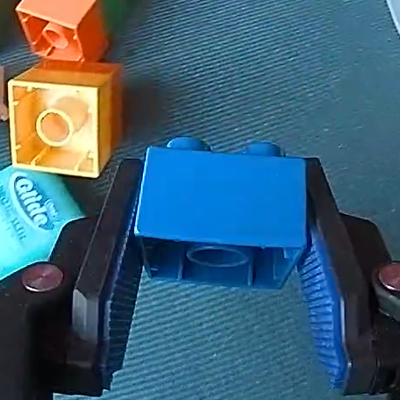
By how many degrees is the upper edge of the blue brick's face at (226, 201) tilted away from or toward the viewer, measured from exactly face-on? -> 26° away
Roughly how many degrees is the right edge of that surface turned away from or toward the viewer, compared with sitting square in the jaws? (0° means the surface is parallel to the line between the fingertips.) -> 2° away
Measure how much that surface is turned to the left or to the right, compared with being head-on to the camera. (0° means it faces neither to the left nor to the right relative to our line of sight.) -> 4° right
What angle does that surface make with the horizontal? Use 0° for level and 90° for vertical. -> 4°
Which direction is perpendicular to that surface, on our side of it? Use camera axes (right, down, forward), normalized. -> x=0.02, y=-0.45, z=-0.89
